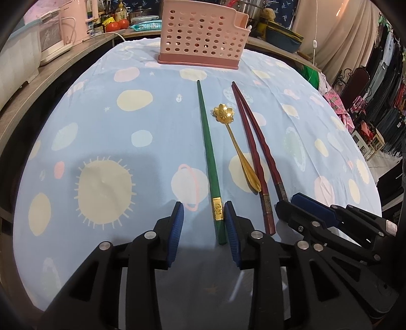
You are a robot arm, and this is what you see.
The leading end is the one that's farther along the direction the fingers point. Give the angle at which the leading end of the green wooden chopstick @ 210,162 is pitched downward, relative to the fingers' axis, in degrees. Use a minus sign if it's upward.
-43
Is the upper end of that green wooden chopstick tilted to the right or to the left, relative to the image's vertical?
Left.
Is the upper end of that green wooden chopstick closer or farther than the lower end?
Farther.
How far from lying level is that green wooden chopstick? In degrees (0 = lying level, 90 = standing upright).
1 degree.
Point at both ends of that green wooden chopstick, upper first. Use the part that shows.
197,80 and 222,245
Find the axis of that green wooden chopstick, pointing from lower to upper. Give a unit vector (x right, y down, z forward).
x=-0.10, y=-0.84, z=0.53
